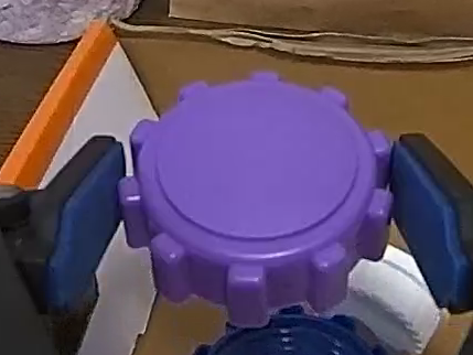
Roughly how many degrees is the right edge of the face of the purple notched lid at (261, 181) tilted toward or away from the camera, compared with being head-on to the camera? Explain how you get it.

Normal (right, down, forward): [-0.08, -0.63, -0.77]
Result: toward by 4 degrees

